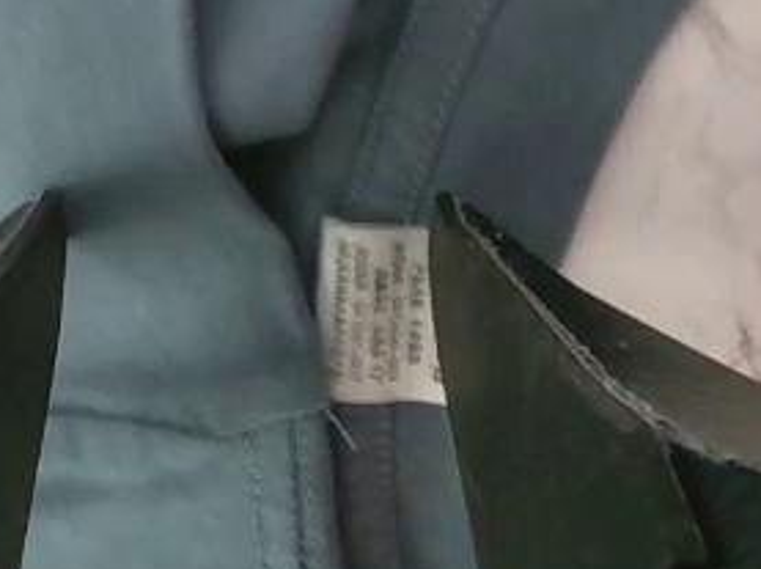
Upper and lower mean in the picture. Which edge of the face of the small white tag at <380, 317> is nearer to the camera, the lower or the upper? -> Upper.
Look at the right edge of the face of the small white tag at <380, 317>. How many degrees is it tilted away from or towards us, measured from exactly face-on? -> 5 deg towards.
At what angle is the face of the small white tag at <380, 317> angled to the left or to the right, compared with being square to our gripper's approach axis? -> 13 deg left.
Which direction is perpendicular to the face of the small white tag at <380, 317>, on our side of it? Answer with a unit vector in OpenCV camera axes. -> (-0.07, 0.38, -0.92)
